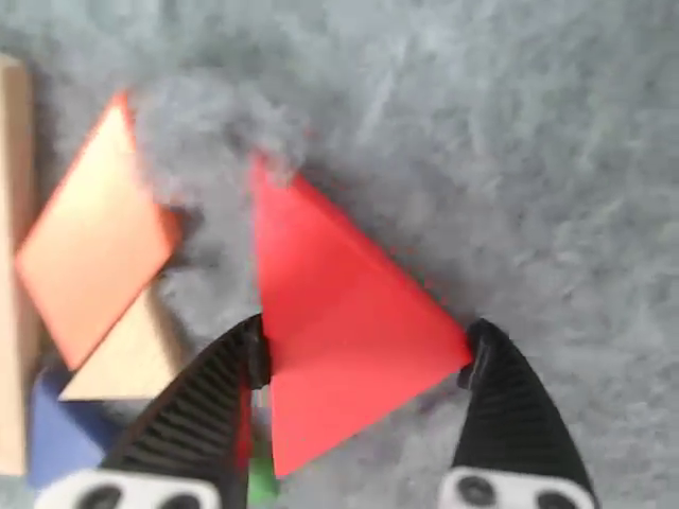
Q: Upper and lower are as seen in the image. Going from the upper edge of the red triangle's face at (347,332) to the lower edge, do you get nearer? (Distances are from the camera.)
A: No
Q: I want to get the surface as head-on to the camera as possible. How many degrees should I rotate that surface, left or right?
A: Turn it right by 4°
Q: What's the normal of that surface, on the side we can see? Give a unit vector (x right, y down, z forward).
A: [-0.07, 0.47, -0.88]
